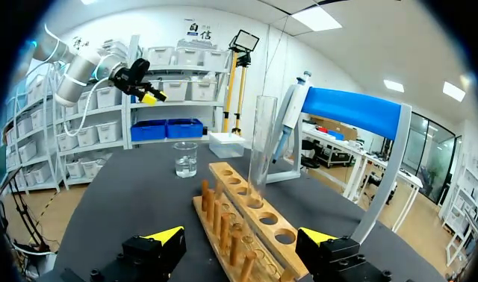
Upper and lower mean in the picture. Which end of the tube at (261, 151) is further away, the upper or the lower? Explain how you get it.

Ends: upper (266, 96); lower (254, 207)
Axis, lower to upper (right, down, forward): (0.05, -0.96, -0.26)
Result: Lower

